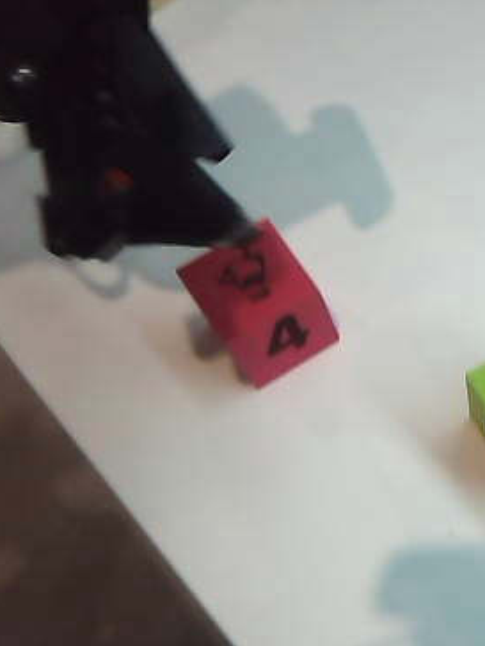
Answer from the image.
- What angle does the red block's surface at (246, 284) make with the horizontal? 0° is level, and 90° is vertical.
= 2 degrees.
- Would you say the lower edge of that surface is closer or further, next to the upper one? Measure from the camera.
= Closer.
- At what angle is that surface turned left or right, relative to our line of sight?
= 18 degrees left.
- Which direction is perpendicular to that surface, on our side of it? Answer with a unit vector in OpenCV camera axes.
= [-0.28, -0.46, -0.85]
